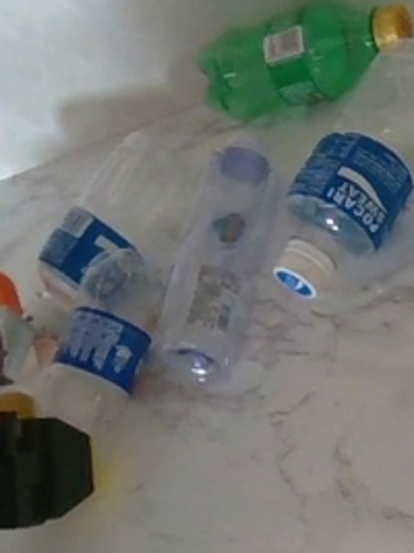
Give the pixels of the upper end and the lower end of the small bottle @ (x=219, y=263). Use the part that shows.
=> (x=250, y=140) and (x=191, y=379)
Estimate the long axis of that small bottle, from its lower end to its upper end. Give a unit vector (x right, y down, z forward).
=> [0.22, -0.82, 0.53]
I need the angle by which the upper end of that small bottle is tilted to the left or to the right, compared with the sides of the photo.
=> 14° right
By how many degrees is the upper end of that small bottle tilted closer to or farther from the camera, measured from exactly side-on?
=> 34° farther
